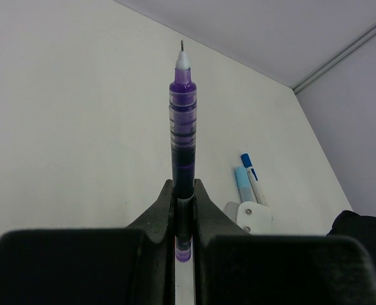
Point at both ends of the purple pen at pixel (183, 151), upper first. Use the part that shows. (182, 40) and (184, 262)
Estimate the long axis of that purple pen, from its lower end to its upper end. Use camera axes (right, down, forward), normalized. [0.00, -0.83, -0.56]
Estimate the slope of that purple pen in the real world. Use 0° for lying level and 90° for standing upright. 51 deg.
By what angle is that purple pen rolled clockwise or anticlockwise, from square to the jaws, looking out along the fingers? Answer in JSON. {"direction": "none", "degrees": 0}
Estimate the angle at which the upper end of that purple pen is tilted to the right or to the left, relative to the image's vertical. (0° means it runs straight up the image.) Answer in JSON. {"direction": "left", "degrees": 1}
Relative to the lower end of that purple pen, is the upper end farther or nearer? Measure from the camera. Nearer.
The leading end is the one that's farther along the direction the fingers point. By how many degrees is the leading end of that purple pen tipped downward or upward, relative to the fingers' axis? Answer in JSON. {"direction": "up", "degrees": 74}
